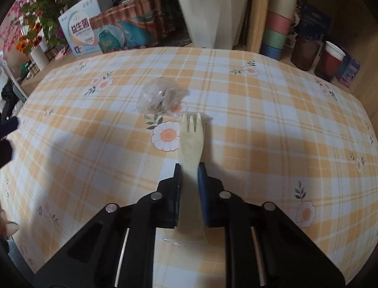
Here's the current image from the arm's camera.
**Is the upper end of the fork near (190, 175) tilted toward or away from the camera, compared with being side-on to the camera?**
away from the camera

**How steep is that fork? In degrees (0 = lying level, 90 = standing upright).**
2 degrees

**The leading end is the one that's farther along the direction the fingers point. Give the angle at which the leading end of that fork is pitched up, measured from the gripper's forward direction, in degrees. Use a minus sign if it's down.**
45

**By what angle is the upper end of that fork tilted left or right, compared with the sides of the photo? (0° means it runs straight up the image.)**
0 degrees

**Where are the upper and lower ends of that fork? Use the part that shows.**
(190, 113) and (189, 237)

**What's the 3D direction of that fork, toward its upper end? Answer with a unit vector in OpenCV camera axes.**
x=0.01, y=-0.90, z=0.43

